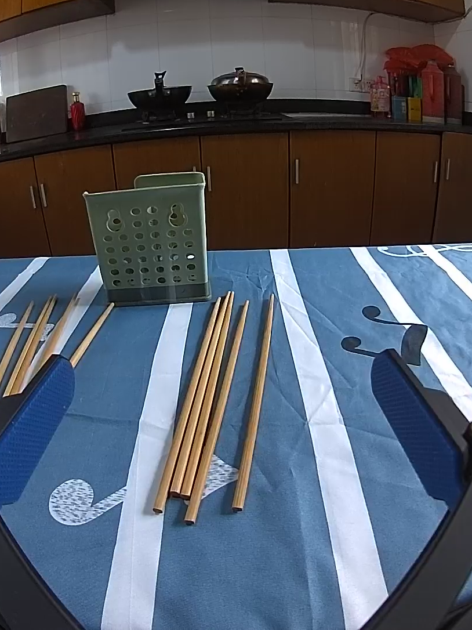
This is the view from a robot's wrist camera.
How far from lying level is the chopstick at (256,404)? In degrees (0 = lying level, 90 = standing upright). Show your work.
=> Ends: upper (272,294); lower (236,511)
Axis, lower to upper (right, down, forward): x=0.15, y=-0.55, z=0.82
Up: x=-0.02, y=-0.83, z=-0.55
Result: 0 degrees
